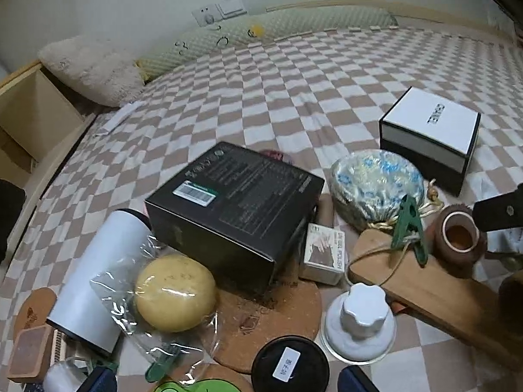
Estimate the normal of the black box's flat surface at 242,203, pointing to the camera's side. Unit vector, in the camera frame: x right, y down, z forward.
x=0.11, y=-0.75, z=-0.65
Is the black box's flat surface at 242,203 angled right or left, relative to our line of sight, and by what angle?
5° right
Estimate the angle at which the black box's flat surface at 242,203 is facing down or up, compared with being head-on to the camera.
47° up
